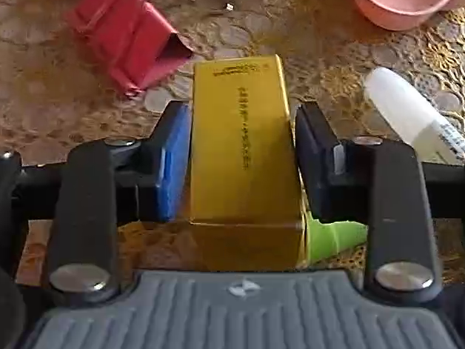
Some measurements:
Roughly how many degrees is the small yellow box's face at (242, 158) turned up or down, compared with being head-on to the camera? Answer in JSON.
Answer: {"direction": "up", "degrees": 40}
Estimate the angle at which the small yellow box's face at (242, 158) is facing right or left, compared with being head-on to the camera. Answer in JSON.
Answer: {"direction": "left", "degrees": 4}
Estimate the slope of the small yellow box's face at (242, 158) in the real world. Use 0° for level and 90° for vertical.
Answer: 15°
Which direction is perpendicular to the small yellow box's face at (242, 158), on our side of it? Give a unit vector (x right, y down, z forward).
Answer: (-0.07, -0.62, -0.78)
